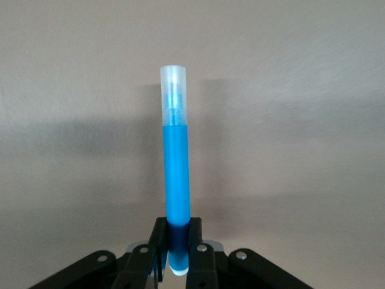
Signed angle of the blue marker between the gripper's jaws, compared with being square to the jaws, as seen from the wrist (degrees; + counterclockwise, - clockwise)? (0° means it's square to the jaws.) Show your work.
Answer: Ends: upper (173, 65); lower (179, 275)
Axis, lower to upper (right, down, forward): [-0.02, -1.00, -0.05]
Fingers: [0.00, -0.11, 0.99]
Result: 1
